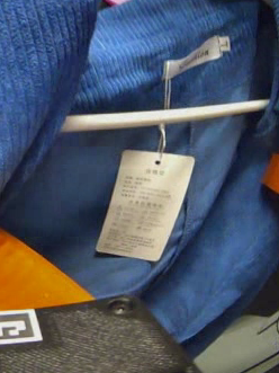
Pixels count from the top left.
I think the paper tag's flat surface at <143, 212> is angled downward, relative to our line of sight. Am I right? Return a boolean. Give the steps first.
Normal (right, down, forward): x=0.18, y=0.33, z=-0.93
Result: true
